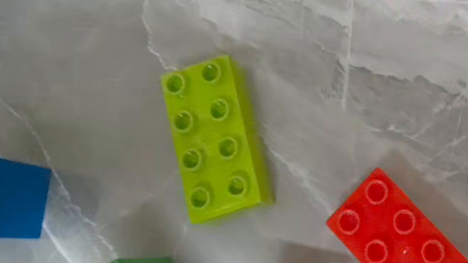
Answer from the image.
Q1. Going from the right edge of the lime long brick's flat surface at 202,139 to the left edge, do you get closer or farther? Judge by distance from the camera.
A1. farther

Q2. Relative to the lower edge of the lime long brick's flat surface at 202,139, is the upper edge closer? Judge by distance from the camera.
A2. nope

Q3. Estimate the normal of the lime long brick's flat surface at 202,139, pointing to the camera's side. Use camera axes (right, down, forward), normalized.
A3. (-0.35, -0.22, -0.91)

